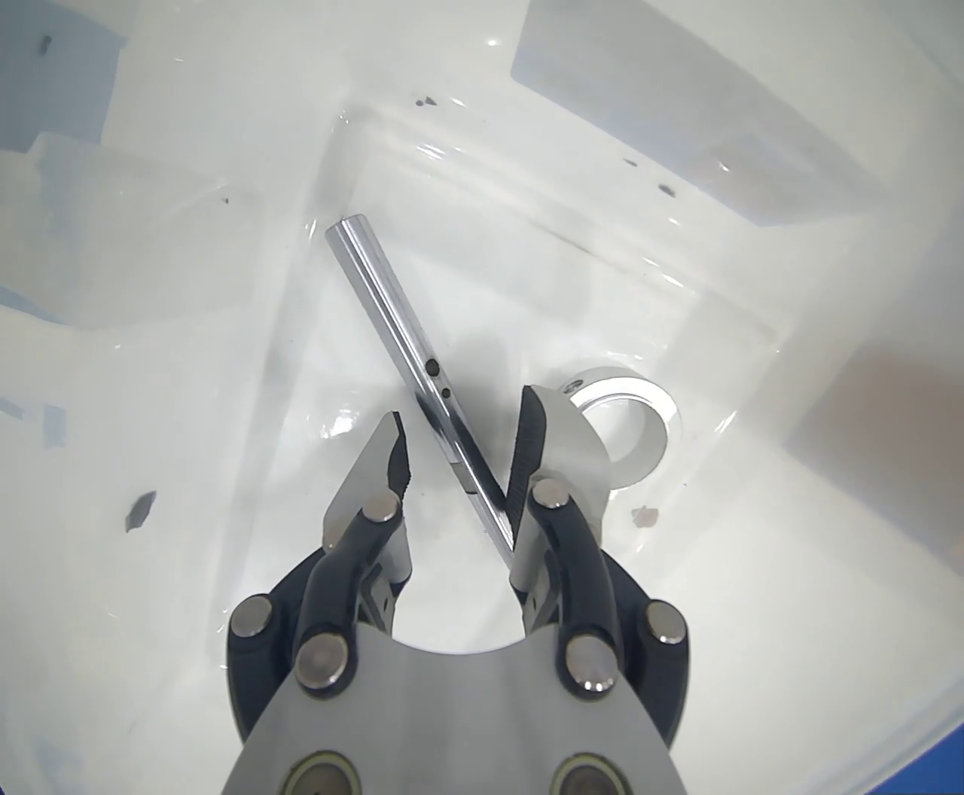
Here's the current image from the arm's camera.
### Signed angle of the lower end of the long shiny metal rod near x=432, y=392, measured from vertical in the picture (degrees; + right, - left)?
27

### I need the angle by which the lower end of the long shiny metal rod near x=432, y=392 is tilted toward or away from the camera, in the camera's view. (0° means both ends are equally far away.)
Away from the camera by 12 degrees.

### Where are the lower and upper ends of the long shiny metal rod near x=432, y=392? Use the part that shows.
x=517, y=561 and x=341, y=220

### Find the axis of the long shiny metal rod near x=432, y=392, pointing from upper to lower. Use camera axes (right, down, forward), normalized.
(0.42, 0.88, 0.24)

